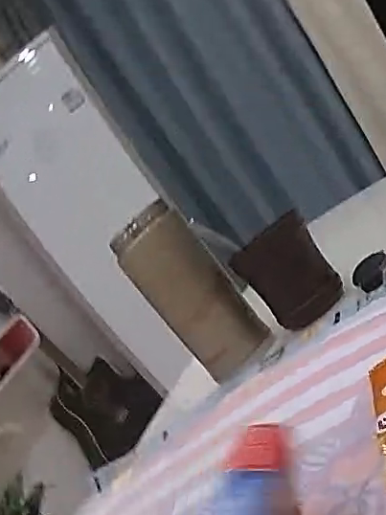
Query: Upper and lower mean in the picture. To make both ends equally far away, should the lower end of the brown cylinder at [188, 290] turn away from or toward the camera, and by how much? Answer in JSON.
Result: {"turn": "toward", "degrees": 5}
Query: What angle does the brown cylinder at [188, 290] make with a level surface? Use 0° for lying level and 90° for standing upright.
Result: 88°
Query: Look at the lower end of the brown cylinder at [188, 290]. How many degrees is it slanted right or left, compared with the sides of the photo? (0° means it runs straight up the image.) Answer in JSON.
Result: {"direction": "right", "degrees": 38}
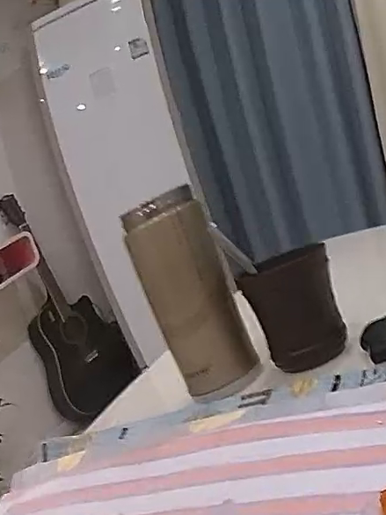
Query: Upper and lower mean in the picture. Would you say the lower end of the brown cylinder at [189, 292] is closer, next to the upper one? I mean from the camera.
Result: No
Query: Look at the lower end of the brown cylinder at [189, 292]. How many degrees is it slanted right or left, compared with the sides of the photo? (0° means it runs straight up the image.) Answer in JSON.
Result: {"direction": "right", "degrees": 20}
